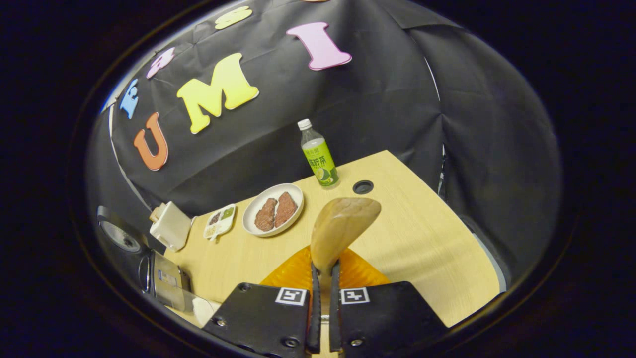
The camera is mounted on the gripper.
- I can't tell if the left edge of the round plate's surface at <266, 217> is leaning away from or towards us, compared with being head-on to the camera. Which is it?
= away
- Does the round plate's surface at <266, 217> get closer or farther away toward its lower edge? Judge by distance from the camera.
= closer
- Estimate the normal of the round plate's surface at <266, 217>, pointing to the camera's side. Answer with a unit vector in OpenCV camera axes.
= [-0.39, -0.74, -0.55]
